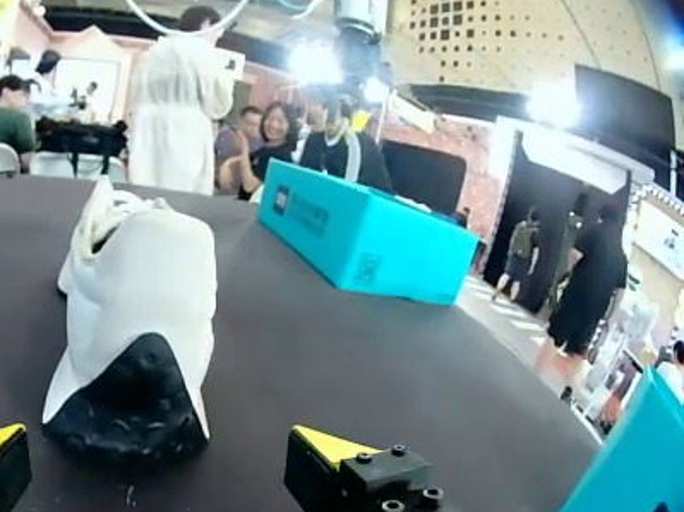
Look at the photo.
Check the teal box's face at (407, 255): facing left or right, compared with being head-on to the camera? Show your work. Normal (right, down, forward): (0.52, 0.37, -0.77)
Result: right
